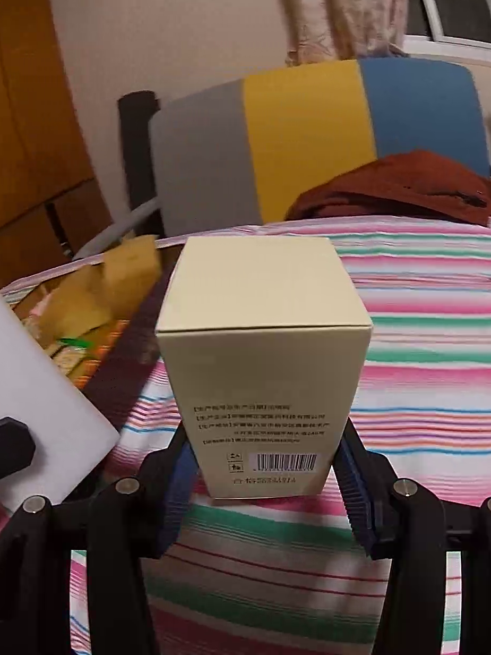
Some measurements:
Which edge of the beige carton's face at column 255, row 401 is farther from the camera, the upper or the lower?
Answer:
Lower
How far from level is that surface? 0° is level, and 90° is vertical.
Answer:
87°
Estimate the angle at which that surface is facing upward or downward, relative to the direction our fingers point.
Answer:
Down by 26°
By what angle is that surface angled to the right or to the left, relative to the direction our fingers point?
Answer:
Right by 2°
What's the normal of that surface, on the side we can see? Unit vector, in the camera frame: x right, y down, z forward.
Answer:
(-0.01, 0.63, -0.78)
